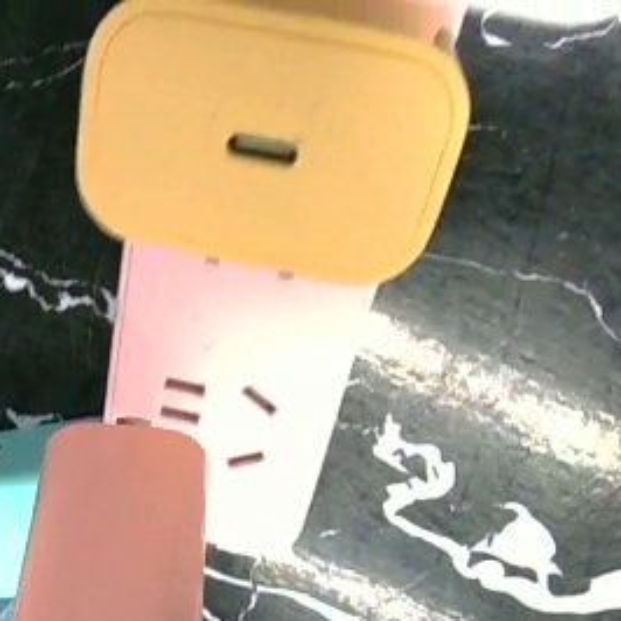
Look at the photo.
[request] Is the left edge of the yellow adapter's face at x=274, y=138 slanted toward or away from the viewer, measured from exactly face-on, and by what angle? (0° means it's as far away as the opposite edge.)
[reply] 5 degrees away
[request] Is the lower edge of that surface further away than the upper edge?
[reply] Yes
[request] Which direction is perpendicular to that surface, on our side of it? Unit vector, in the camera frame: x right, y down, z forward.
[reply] (-0.05, 0.44, -0.90)
